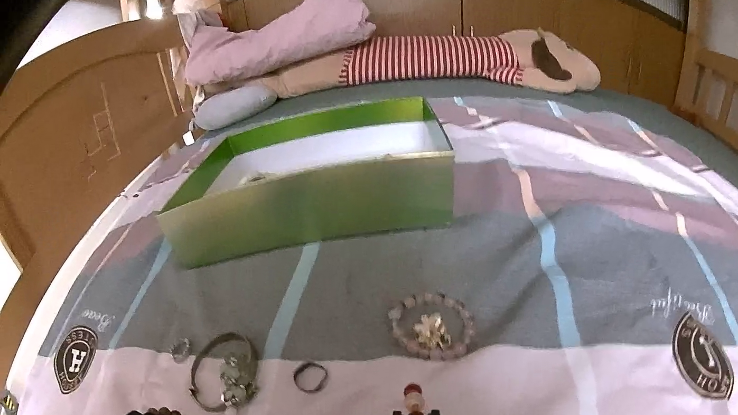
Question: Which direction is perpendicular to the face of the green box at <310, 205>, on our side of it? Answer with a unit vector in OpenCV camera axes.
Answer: x=-0.01, y=0.53, z=-0.85

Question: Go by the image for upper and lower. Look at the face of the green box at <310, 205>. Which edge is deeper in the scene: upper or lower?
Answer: Lower.

